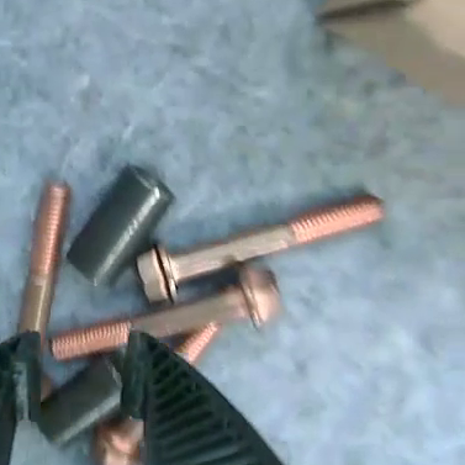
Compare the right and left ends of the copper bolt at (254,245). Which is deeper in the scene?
right
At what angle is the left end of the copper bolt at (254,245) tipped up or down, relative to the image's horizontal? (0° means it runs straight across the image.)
16 degrees down
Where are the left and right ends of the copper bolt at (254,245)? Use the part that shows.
(140,278) and (383,206)
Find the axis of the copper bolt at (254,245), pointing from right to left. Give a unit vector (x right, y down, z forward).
(-0.93, 0.29, -0.23)
